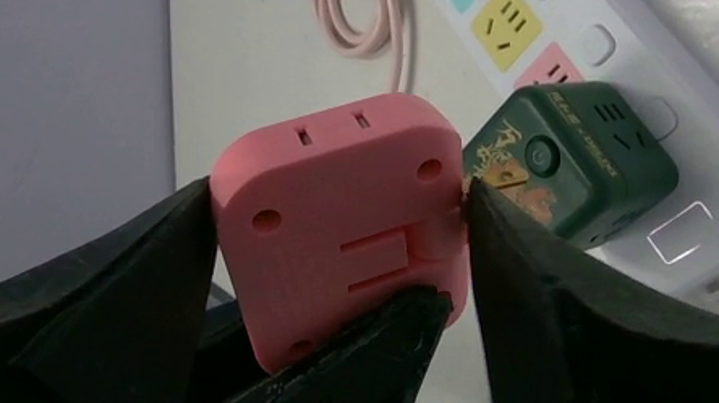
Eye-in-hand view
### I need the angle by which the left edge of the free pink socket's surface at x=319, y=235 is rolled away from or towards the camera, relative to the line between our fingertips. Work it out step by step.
Normal (right, down, forward): [0.30, 0.57, -0.76]
Line between the fingertips: [1.00, 0.00, -0.02]
Result: 18 degrees towards

